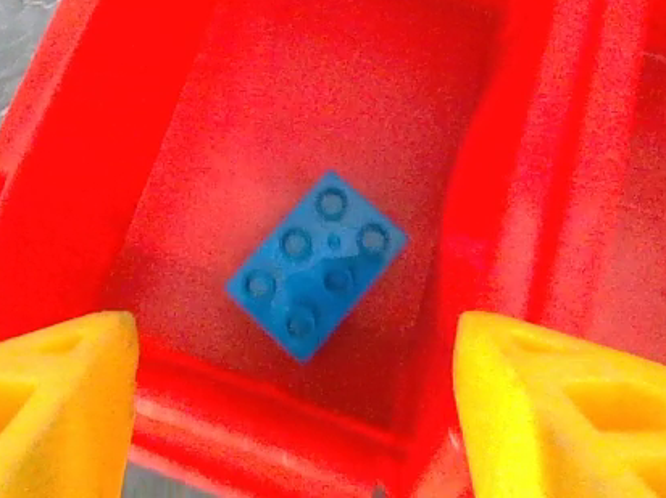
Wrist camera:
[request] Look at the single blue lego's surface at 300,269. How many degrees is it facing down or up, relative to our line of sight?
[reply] 0 deg
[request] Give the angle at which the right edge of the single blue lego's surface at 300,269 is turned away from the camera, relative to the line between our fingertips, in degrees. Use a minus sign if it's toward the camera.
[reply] -5
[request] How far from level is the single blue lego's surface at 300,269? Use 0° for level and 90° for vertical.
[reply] 3 deg
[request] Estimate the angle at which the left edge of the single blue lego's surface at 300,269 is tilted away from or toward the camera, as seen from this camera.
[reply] away by 5 deg
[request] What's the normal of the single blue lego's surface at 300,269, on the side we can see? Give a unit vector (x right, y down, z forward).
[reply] x=-0.03, y=-0.03, z=-1.00
